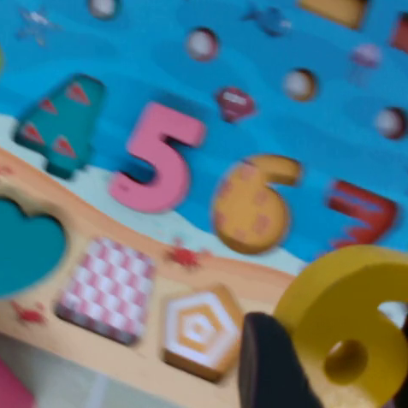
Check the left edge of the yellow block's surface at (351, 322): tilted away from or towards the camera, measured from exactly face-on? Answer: towards the camera
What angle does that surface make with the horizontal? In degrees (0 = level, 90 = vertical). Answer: 11 degrees
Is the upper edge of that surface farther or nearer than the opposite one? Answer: nearer
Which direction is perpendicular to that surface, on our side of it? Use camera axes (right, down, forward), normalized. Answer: x=0.23, y=0.20, z=-0.95
